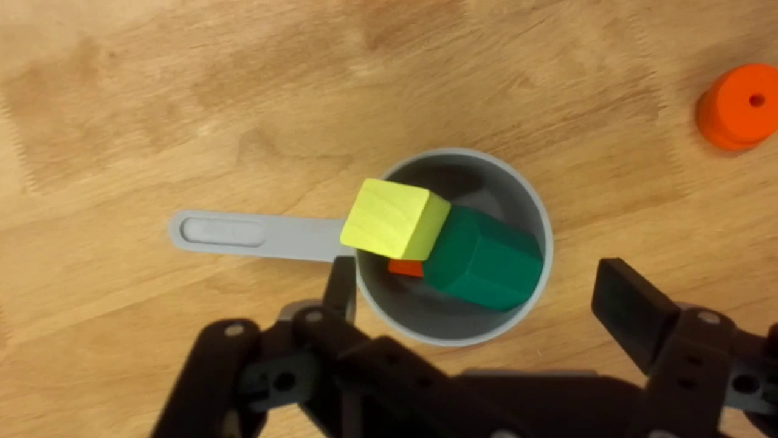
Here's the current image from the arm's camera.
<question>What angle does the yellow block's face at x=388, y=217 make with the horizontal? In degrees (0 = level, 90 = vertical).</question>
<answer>18°</answer>
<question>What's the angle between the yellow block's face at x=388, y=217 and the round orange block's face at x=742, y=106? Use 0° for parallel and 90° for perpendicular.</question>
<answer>16°</answer>
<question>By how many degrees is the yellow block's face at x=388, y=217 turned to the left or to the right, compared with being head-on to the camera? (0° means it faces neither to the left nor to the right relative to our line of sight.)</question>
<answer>Left by 17°</answer>
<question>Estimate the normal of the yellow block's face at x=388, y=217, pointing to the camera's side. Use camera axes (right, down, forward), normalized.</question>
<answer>[-0.29, -0.14, -0.94]</answer>
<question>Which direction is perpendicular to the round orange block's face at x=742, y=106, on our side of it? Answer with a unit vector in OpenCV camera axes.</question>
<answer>[-0.08, 0.04, -1.00]</answer>
